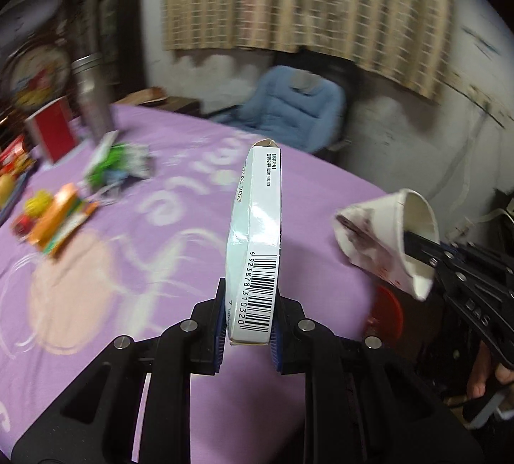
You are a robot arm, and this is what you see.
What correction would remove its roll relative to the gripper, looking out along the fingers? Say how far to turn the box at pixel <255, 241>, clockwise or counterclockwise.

turn it 6 degrees CCW

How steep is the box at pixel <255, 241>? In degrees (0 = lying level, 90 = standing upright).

17 degrees

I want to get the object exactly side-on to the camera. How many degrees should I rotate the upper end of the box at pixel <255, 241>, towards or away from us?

turn it 23 degrees towards us

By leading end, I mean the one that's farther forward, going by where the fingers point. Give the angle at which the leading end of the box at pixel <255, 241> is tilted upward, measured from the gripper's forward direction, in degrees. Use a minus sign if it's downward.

53

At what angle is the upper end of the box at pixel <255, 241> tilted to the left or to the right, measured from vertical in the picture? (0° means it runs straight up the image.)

4 degrees right

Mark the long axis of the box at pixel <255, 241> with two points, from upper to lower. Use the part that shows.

<262, 138> and <246, 344>

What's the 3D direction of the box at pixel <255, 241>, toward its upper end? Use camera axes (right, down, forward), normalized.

(0.07, -0.93, 0.36)

